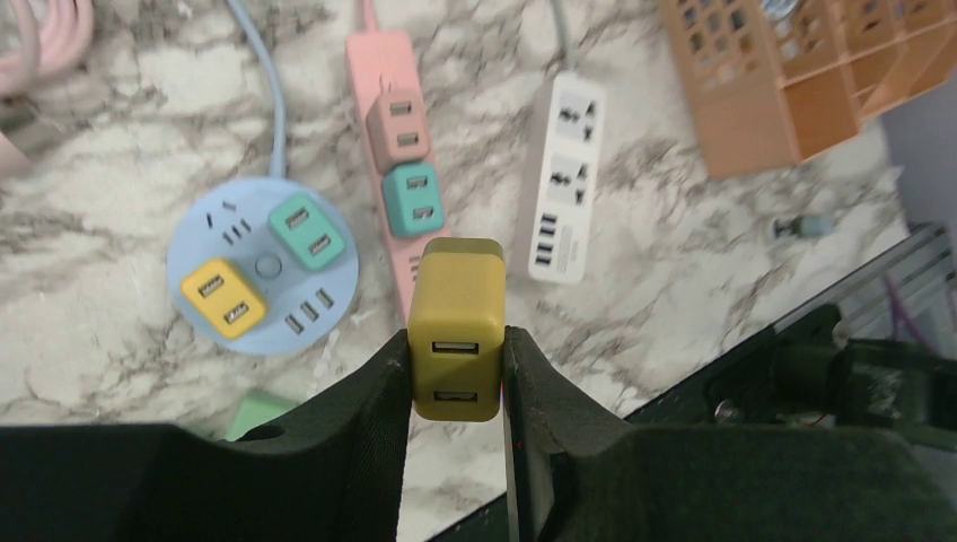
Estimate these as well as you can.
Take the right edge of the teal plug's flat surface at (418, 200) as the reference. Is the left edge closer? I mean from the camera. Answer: Yes
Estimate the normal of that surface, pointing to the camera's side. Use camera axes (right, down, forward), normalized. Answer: (0.37, 0.01, -0.93)
